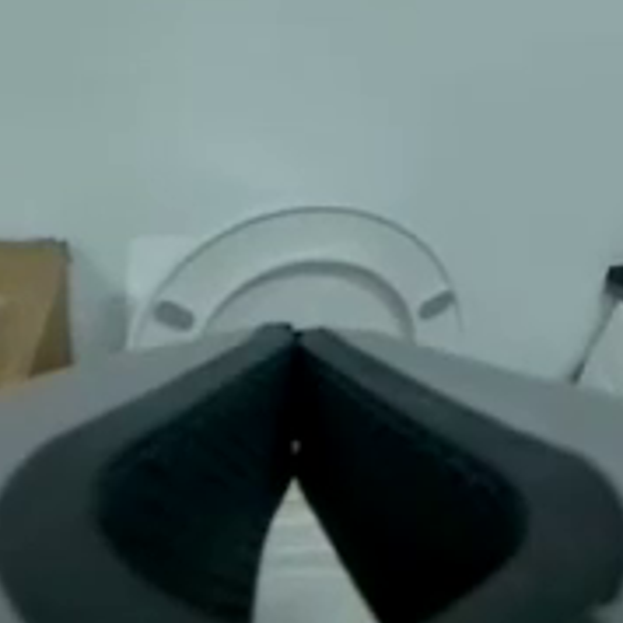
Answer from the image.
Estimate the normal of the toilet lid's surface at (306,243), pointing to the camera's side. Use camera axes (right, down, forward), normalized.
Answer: [0.24, 0.43, -0.87]
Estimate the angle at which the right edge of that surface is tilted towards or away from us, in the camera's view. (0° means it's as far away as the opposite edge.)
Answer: Away by 14°
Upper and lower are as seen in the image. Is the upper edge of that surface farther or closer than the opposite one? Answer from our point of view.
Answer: Closer
